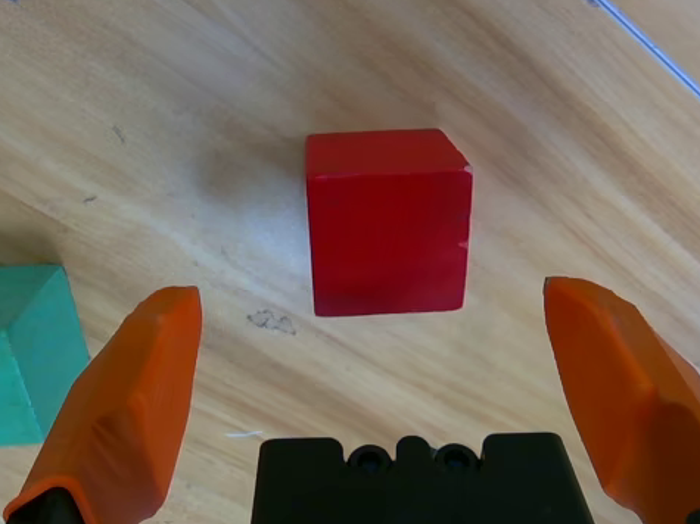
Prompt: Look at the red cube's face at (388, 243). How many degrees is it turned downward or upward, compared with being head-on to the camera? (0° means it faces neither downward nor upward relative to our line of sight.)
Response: 24° down

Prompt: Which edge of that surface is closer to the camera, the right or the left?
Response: left

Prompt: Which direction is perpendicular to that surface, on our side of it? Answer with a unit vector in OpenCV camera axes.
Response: [0.08, 0.43, -0.90]

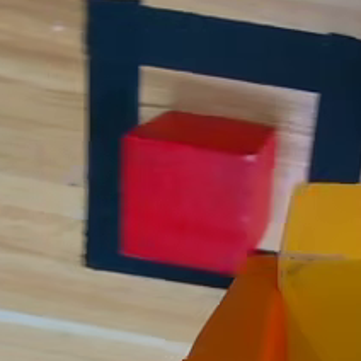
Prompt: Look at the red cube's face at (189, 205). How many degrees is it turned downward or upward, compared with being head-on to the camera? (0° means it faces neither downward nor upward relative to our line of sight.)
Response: 22° down

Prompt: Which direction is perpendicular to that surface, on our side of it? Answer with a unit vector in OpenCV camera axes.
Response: [-0.31, 0.33, -0.89]

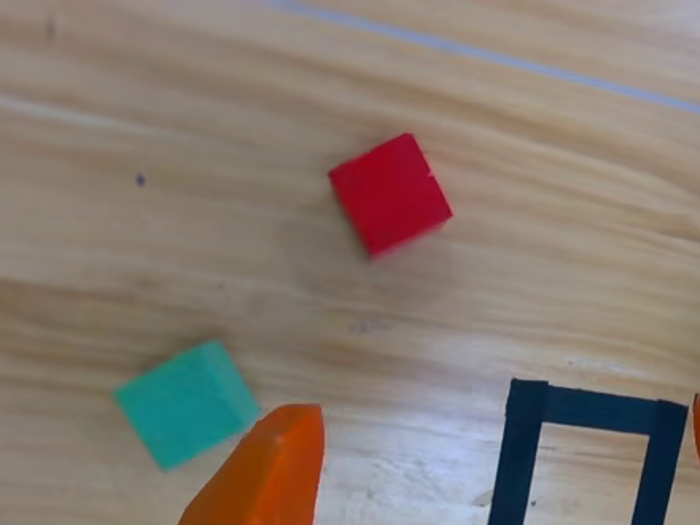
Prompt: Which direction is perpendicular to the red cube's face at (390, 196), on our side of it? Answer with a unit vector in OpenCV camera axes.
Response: [-0.05, -0.04, -1.00]

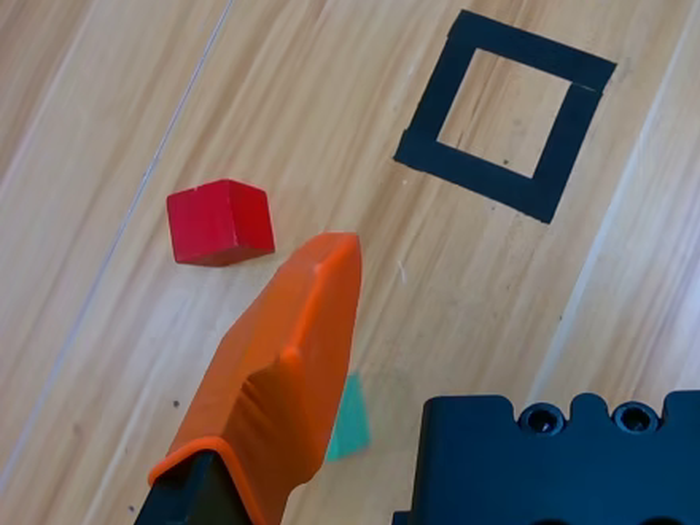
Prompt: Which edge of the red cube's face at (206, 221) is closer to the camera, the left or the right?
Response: right

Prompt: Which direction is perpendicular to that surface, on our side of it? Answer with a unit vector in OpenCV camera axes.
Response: [-0.44, -0.03, -0.90]

